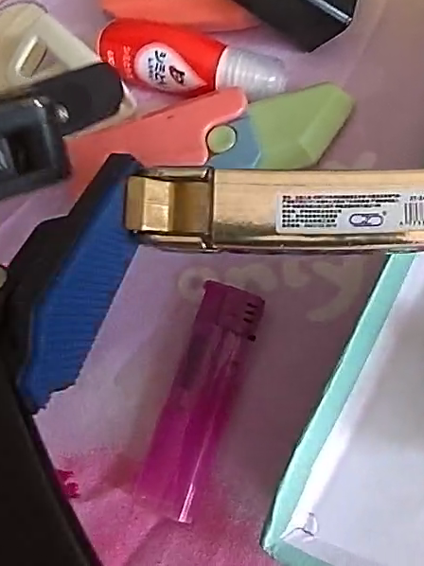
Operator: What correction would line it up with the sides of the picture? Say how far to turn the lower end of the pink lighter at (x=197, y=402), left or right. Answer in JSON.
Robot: {"turn": "right", "degrees": 19}
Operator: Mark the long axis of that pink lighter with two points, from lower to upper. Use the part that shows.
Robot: (x=159, y=515) and (x=236, y=288)
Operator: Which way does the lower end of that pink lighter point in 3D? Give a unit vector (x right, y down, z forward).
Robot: (-0.33, 0.93, -0.12)
